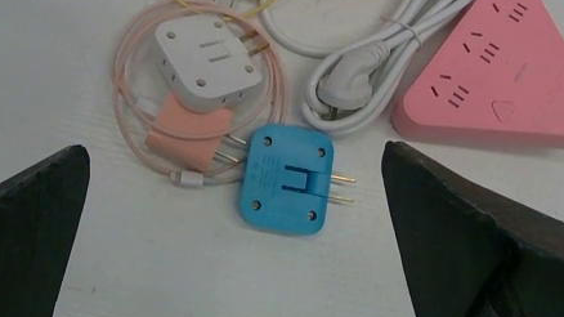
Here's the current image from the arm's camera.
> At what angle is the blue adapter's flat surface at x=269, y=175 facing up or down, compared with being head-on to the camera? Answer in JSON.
{"direction": "up", "degrees": 2}
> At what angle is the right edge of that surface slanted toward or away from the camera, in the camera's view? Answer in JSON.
{"direction": "away", "degrees": 13}
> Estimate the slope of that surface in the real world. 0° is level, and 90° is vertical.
5°
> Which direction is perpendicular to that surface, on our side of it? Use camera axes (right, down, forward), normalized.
[0.25, -0.08, -0.97]
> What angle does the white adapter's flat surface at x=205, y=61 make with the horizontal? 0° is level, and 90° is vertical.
23°
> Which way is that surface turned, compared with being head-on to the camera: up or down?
Up
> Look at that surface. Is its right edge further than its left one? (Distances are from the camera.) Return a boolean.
True
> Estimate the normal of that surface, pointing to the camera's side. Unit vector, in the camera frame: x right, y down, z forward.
[0.33, -0.46, -0.82]
